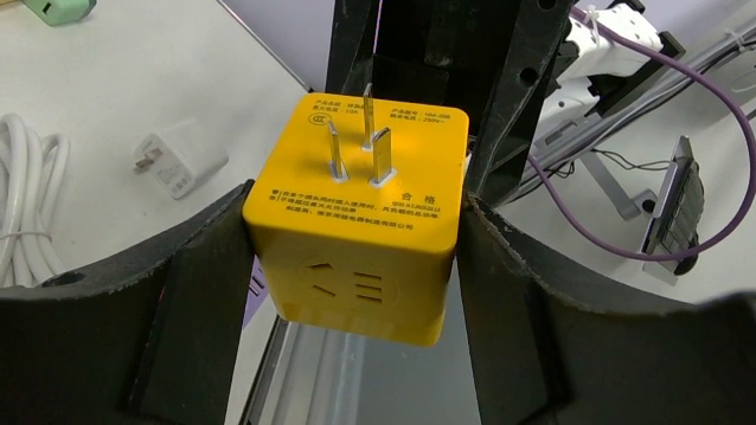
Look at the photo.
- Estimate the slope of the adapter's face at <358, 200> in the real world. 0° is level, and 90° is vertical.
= 49 degrees
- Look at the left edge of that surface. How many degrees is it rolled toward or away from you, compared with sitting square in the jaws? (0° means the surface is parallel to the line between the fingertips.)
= Away by 1 degree
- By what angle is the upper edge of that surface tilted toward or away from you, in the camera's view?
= Away by 42 degrees
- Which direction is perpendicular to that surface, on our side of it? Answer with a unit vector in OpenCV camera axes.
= (-0.02, -0.64, -0.76)
